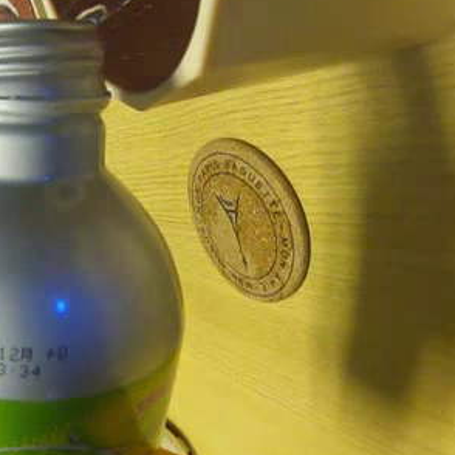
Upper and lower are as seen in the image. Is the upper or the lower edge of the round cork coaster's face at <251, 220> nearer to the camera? The upper edge.
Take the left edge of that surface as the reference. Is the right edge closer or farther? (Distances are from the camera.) Closer.
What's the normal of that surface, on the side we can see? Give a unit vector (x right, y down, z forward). [-0.78, 0.33, -0.53]
